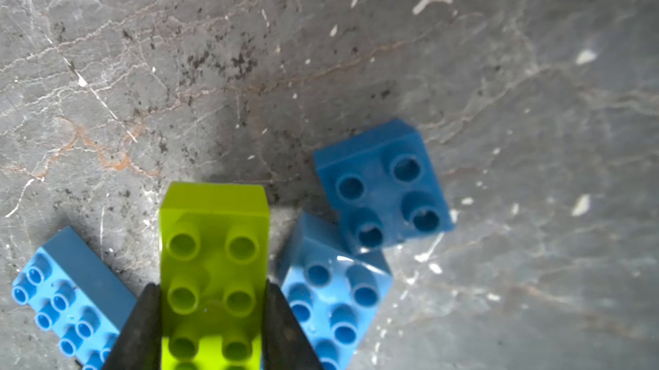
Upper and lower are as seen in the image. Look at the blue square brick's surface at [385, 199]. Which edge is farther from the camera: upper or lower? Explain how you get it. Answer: Normal (right, down, forward): [0.07, 0.36, -0.93]
Result: the lower edge
